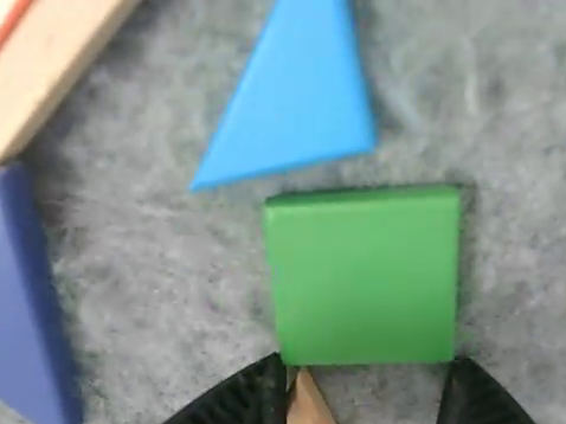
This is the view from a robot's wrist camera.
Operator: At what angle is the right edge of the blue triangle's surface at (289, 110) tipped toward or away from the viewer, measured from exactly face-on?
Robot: 7 degrees toward
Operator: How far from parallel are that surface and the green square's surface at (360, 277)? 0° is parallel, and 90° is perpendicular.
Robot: 1 degree
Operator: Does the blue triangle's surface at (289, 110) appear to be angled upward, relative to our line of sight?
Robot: no
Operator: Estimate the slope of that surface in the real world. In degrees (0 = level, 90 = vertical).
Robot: 2 degrees
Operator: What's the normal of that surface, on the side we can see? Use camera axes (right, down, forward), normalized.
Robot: [-0.13, 0.37, -0.92]
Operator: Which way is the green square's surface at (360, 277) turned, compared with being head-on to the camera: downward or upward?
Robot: down
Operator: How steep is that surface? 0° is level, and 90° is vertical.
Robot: 2 degrees
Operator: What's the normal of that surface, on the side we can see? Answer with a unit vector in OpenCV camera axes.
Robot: [-0.12, 0.35, -0.93]
